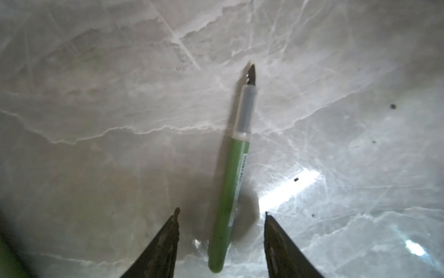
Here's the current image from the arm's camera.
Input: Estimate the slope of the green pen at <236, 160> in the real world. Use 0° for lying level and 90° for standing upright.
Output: 5°.
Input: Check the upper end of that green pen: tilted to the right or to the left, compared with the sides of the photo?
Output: To the right.
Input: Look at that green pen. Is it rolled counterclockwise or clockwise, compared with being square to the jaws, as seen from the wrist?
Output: Clockwise.
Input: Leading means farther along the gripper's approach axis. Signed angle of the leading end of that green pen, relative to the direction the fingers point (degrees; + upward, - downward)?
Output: 61
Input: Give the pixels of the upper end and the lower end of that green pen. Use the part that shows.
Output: <254, 64> and <214, 272>
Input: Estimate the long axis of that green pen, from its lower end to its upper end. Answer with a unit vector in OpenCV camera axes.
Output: [0.21, -0.98, 0.03]
